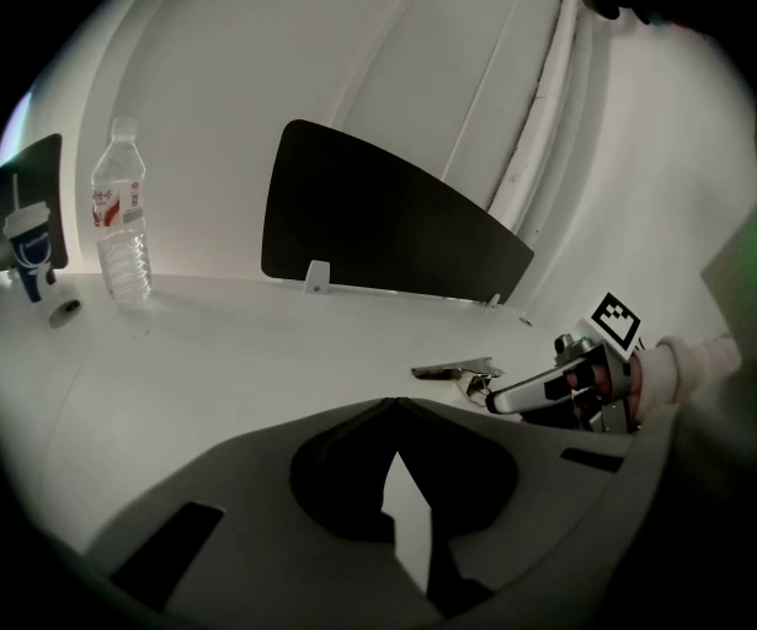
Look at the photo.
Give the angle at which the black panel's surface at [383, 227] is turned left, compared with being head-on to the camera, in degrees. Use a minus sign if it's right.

-23

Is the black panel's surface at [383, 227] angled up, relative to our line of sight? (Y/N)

N

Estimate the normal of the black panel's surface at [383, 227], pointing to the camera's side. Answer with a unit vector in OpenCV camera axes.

(0.37, 0.61, -0.70)

